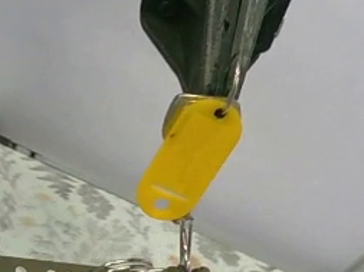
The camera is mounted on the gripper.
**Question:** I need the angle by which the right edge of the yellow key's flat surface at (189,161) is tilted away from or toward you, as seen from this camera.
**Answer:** 7 deg away

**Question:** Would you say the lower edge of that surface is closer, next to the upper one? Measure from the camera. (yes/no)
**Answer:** No

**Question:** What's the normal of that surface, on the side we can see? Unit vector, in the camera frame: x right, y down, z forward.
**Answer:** x=0.10, y=0.35, z=-0.93

